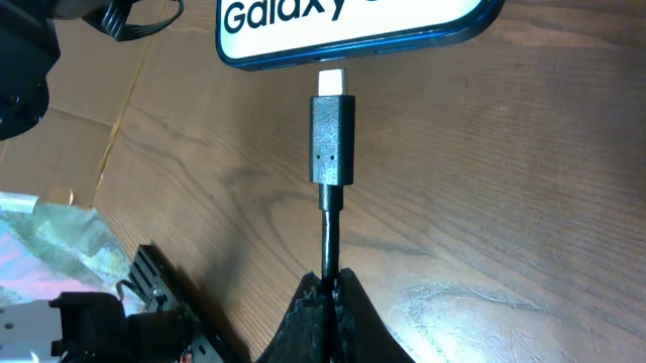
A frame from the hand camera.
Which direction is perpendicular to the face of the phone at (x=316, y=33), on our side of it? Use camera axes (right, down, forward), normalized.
x=-0.52, y=0.01, z=-0.85

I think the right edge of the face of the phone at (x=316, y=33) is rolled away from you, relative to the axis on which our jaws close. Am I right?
no

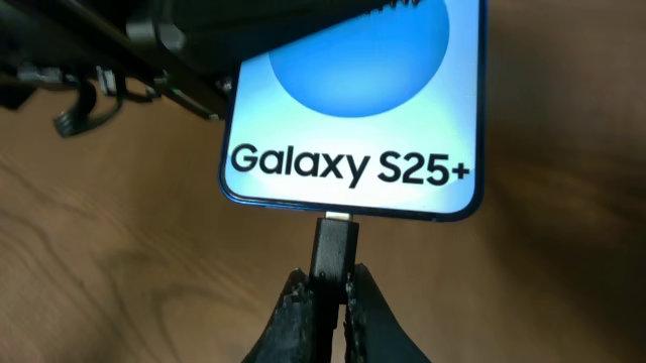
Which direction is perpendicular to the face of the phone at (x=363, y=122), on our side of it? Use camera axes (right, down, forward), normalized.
x=-0.20, y=-0.14, z=-0.97

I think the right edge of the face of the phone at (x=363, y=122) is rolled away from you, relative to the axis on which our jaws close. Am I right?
no

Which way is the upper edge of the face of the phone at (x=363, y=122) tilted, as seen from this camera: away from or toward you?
away

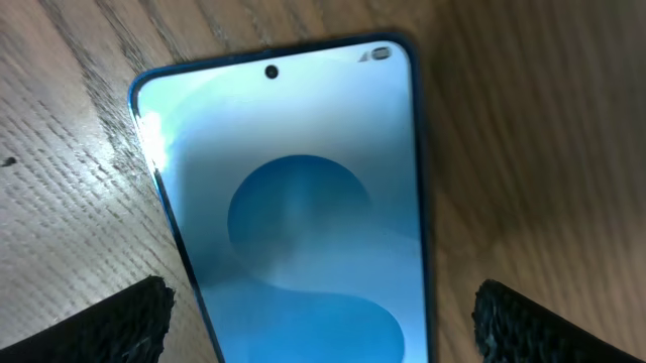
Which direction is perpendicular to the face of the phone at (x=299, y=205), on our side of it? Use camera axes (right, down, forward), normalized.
x=0.08, y=0.32, z=-0.95

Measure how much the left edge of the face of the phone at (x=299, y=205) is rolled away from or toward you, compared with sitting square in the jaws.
toward by 5°

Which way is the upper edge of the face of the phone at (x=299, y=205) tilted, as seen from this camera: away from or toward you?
toward

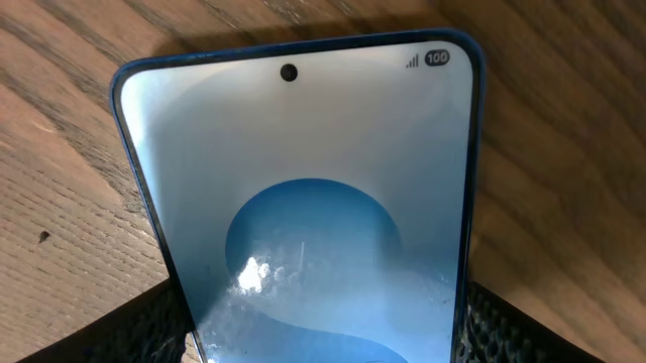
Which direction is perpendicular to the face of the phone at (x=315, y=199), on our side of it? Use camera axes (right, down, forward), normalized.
x=-0.04, y=0.34, z=-0.94

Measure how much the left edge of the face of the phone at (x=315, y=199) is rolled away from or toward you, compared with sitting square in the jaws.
away by 2°

